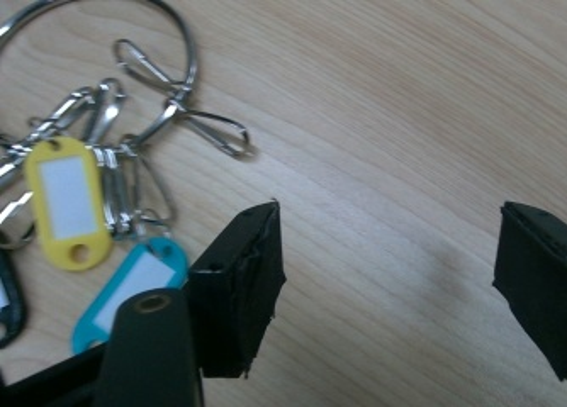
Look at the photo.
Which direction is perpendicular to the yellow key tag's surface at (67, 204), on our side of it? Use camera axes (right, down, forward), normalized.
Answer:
[-0.05, -0.07, -1.00]
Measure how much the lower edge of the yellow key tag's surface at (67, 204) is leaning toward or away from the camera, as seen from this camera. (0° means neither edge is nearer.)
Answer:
toward the camera by 5 degrees
